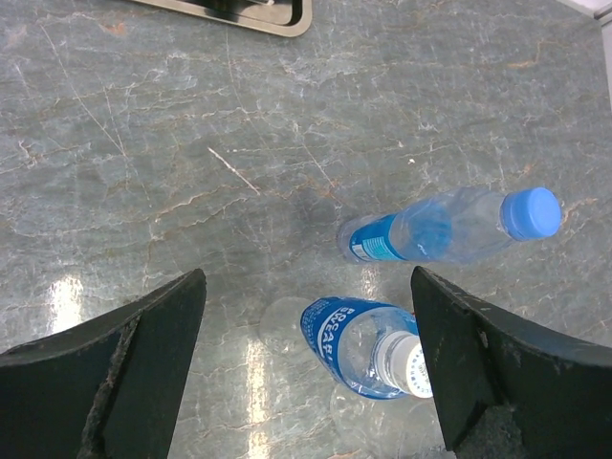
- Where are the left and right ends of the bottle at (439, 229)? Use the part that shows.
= (337, 244) and (561, 210)
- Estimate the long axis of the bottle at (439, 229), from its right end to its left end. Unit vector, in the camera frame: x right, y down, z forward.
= [-0.55, 0.13, 0.82]
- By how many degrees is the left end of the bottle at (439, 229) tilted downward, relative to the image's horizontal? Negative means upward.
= 9
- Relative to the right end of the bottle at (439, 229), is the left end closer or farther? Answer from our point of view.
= farther
